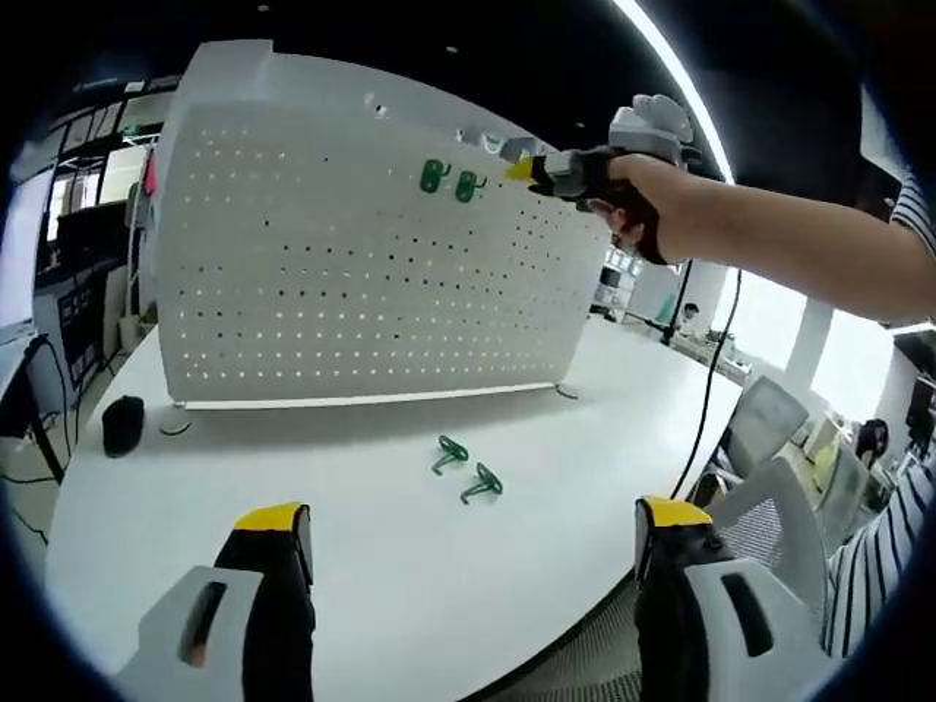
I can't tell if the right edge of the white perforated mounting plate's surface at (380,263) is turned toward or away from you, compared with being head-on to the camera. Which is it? Away.
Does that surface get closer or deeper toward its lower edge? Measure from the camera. Deeper.
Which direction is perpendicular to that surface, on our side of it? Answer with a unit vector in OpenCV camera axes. (0.51, 0.41, -0.76)
